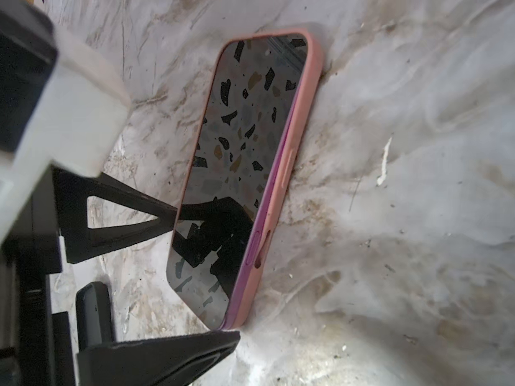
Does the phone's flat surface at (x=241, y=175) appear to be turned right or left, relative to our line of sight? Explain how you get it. Normal (right, down, forward): x=-0.65, y=-0.15, z=-0.75
Result: left
